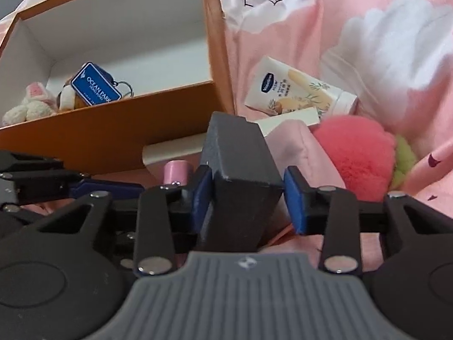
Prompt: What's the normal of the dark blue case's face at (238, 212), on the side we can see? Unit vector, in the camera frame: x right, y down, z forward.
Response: (0.09, 0.56, -0.82)

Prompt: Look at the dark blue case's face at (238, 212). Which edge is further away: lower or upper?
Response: lower

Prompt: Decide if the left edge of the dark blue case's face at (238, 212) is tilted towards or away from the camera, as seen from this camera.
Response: towards

